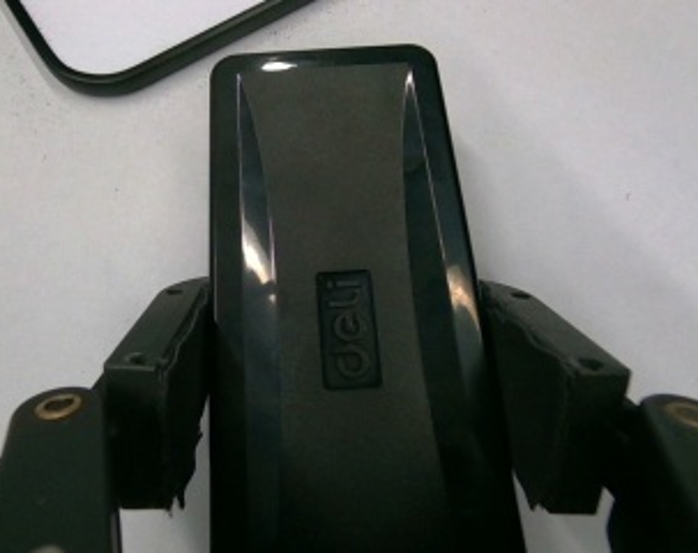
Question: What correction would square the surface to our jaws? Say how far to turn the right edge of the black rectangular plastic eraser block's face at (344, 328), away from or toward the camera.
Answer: Turn it 2° away from the camera.

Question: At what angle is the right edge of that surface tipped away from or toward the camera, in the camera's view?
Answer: 5° away.

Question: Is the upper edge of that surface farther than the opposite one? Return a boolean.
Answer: True

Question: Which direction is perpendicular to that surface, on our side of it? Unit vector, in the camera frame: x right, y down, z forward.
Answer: [0.09, -0.26, -0.96]

